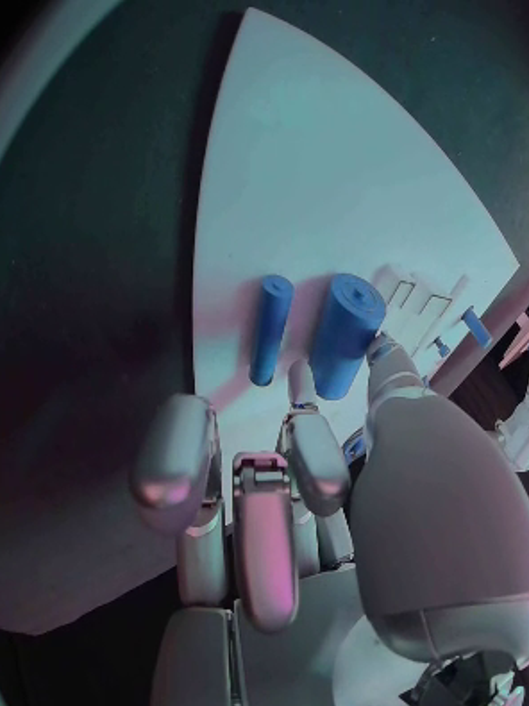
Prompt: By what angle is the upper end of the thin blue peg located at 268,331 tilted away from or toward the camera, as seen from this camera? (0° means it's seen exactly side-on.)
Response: toward by 41°

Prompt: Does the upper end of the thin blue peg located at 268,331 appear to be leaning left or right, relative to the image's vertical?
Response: right

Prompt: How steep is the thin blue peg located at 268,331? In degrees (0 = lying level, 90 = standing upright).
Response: 0°

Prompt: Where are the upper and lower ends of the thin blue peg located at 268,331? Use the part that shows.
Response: 280,276 and 259,385

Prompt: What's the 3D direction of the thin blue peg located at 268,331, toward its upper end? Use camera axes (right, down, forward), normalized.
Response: x=0.15, y=-0.71, z=-0.68

